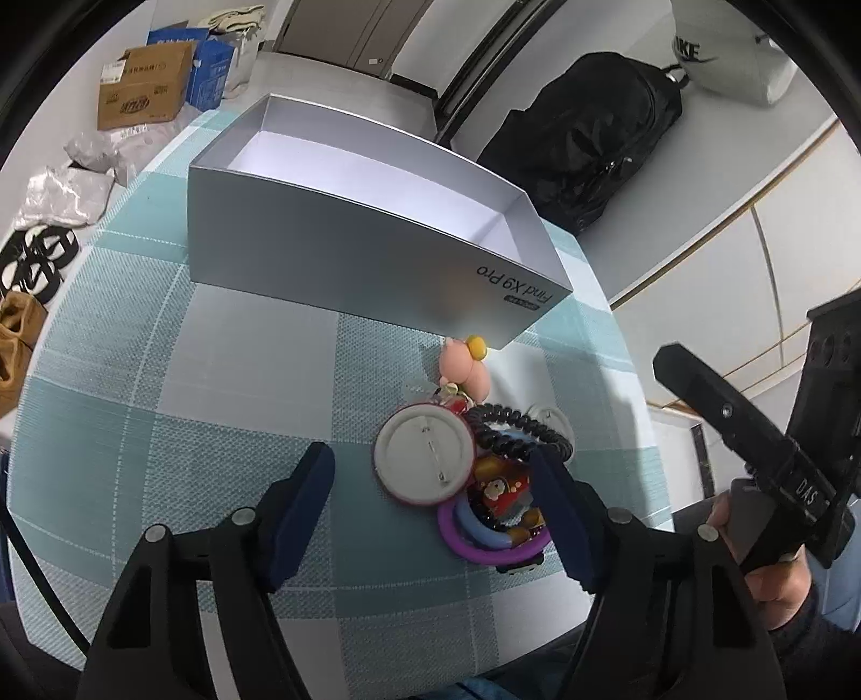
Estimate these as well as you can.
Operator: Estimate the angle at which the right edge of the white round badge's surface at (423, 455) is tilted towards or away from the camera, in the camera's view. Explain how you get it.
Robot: Normal (right, down, forward): x=-0.02, y=-0.42, z=-0.91
Result: towards the camera by 2°
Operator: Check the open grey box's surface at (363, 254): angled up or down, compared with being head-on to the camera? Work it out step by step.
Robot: Normal (right, down, forward): x=0.08, y=0.85, z=-0.52
Result: down
